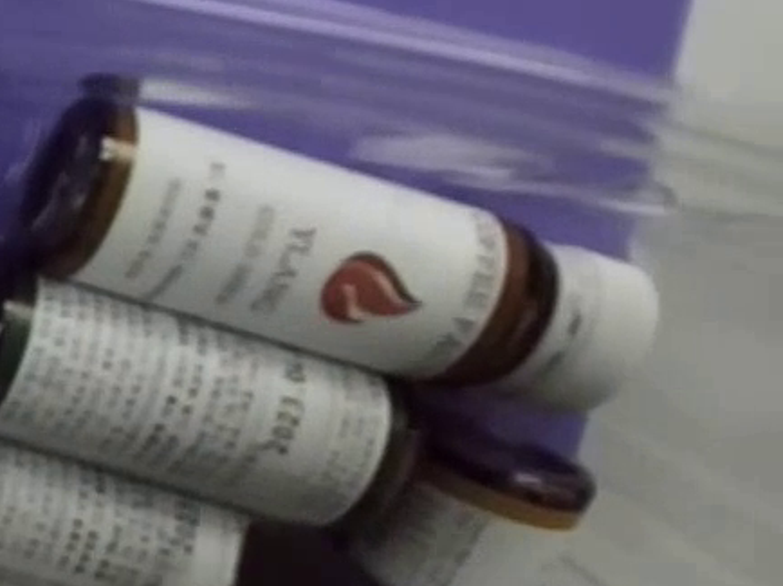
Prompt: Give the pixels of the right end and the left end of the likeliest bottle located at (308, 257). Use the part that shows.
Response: (641, 360) and (27, 171)

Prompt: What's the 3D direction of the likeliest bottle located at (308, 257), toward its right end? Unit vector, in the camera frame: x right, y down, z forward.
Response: x=0.81, y=0.31, z=0.50

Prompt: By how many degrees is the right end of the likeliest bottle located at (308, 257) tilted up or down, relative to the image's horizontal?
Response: 17 deg down.

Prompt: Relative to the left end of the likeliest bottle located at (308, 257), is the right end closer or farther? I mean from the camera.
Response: Farther.

